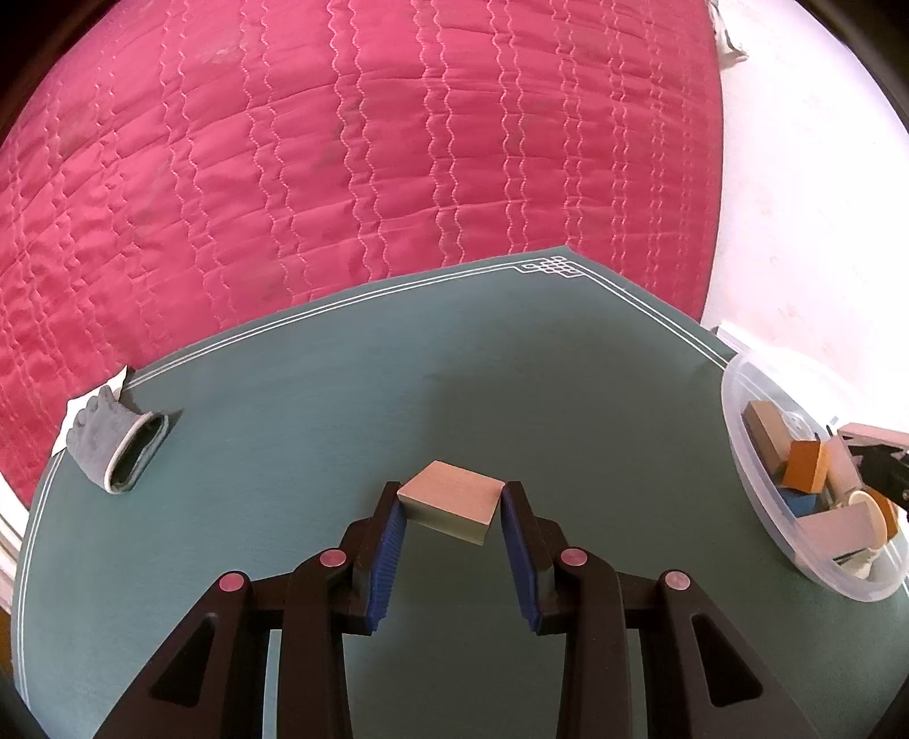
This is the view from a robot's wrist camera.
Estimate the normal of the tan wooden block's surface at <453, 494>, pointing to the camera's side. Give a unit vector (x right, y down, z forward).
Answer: (0.13, -0.94, -0.31)
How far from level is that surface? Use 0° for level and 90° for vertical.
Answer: 22°
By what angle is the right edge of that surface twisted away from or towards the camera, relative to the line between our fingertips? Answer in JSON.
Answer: {"direction": "away", "degrees": 7}
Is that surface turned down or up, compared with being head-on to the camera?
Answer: up
